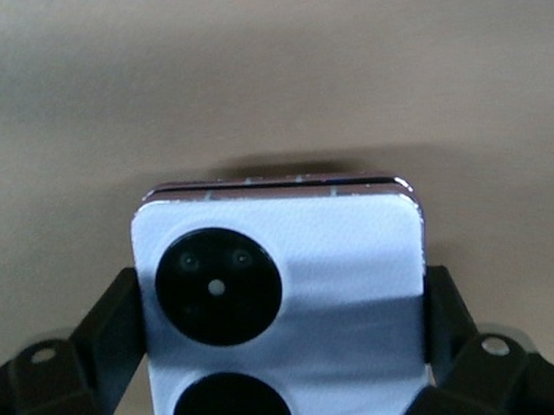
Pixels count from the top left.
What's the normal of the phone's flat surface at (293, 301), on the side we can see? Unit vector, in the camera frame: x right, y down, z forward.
x=-0.11, y=0.34, z=-0.93

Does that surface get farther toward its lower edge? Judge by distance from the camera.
yes

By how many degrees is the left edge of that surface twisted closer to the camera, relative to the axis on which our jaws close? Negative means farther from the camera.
-2

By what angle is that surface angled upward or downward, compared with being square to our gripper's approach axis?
1 deg down

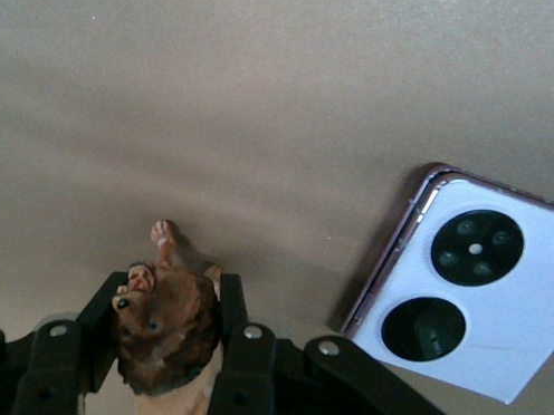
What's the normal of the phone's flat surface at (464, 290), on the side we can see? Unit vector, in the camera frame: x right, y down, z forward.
x=0.08, y=0.45, z=-0.89

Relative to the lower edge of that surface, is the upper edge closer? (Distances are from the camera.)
yes

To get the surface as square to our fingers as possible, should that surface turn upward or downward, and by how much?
turn it 14 deg up

